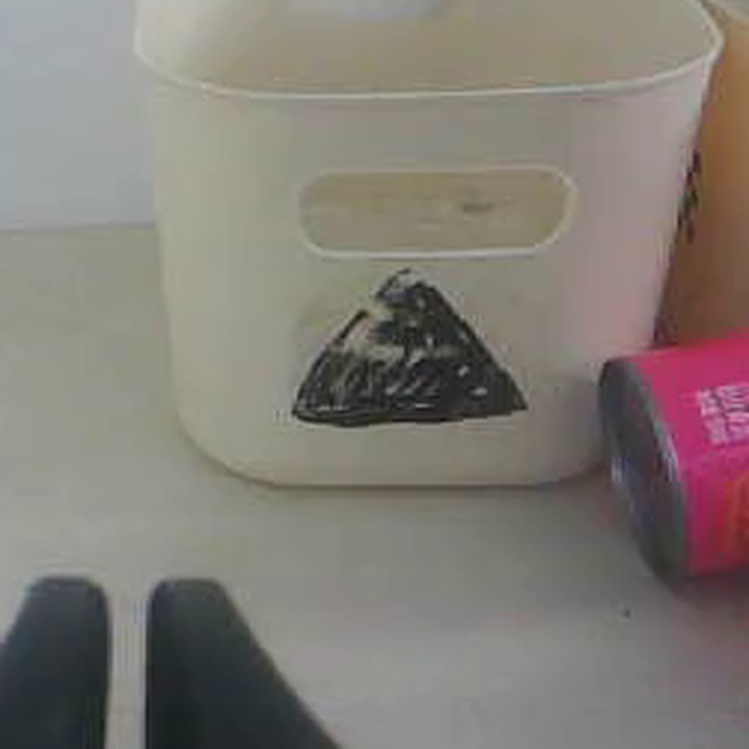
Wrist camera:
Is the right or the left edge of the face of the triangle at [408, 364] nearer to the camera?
left
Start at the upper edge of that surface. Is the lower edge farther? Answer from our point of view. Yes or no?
yes
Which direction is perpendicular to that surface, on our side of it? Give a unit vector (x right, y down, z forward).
x=0.11, y=0.58, z=-0.81
